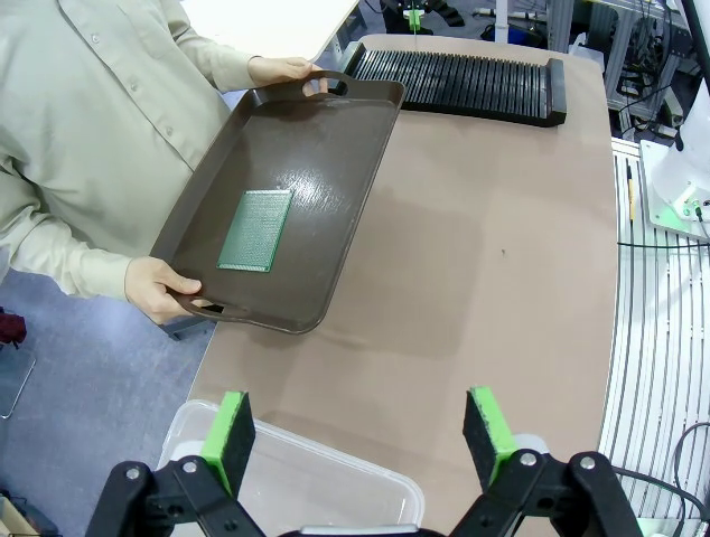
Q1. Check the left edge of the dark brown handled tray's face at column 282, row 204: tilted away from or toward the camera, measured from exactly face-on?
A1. away

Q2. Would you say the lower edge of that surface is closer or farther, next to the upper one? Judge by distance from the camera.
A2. closer

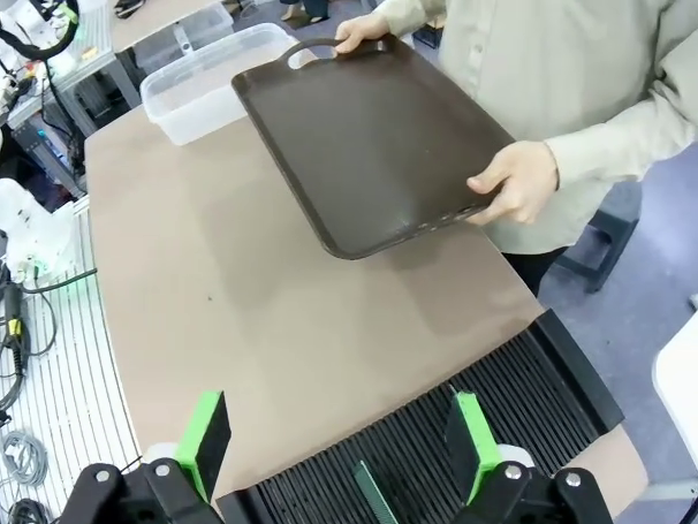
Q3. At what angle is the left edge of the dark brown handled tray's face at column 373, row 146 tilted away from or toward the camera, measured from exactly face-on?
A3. away by 2°

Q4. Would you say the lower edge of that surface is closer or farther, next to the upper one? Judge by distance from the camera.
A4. closer

